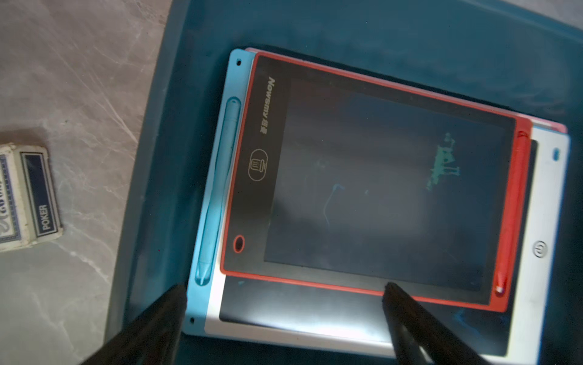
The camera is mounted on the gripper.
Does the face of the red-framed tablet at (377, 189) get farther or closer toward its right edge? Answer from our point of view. Farther
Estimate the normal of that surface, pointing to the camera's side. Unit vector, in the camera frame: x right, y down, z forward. x=0.13, y=0.01, z=-0.99
